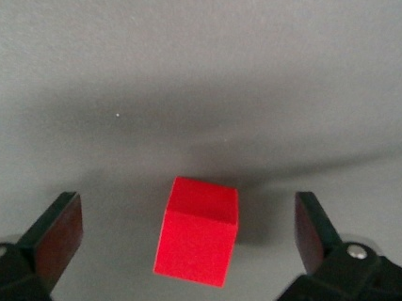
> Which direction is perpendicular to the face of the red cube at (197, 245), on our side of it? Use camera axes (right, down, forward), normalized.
[-0.07, 0.37, -0.93]
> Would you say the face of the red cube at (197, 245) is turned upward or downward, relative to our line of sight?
downward
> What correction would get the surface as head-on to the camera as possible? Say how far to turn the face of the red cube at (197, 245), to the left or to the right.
turn it to the right by 6 degrees
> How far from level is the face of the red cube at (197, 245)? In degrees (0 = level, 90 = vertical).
2 degrees
